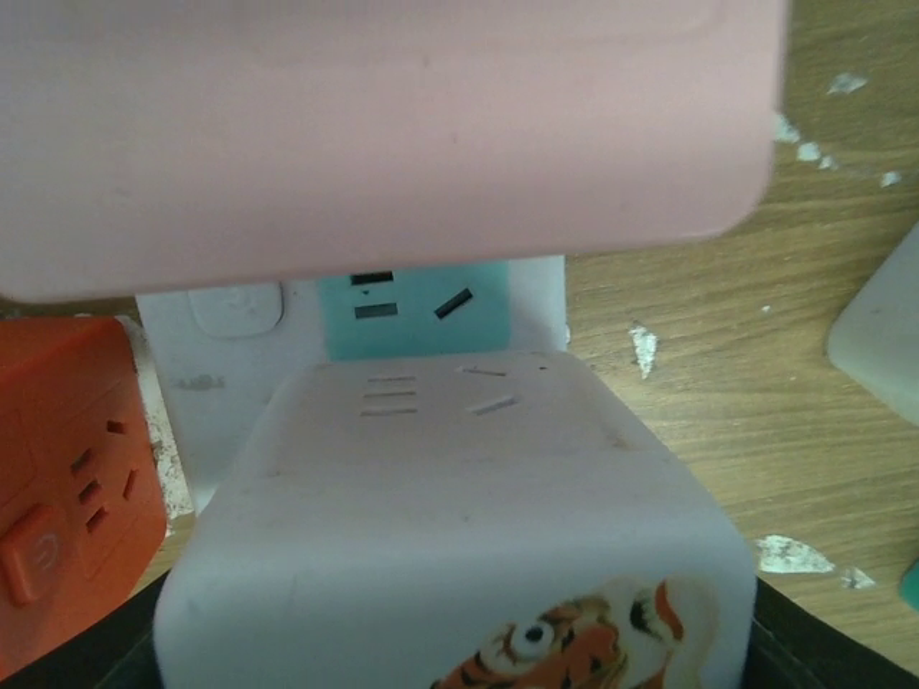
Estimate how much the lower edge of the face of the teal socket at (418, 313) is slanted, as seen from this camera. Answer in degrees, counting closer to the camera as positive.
-15

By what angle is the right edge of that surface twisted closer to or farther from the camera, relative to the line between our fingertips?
7° farther

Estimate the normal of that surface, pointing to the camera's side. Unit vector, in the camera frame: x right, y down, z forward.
(0.12, 0.30, -0.95)

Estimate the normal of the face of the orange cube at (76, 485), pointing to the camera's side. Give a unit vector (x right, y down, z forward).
(0.99, -0.07, 0.11)

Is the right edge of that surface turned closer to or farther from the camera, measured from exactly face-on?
farther

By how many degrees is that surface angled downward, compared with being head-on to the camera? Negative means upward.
-4

